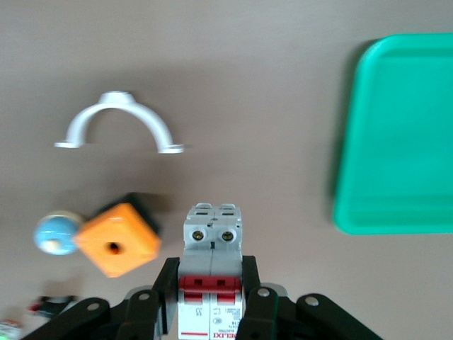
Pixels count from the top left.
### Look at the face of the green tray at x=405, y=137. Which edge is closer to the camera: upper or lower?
The upper edge.

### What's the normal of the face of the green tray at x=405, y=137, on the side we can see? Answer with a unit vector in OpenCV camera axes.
[0.02, 0.40, -0.92]

